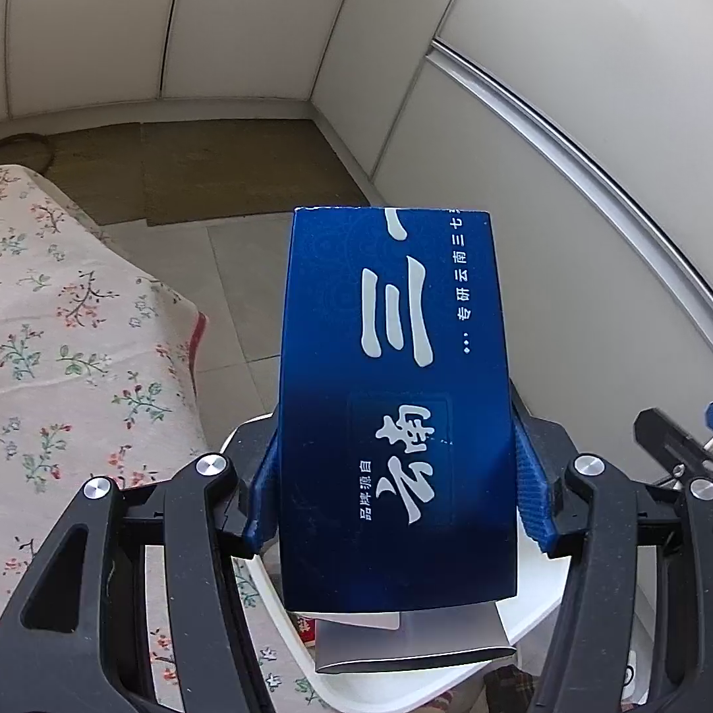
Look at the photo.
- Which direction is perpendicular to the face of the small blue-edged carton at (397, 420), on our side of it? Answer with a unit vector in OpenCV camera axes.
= [0.05, -0.22, -0.97]
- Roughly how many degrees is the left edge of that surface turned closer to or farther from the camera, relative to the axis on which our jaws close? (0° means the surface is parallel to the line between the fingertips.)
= 8 deg closer.
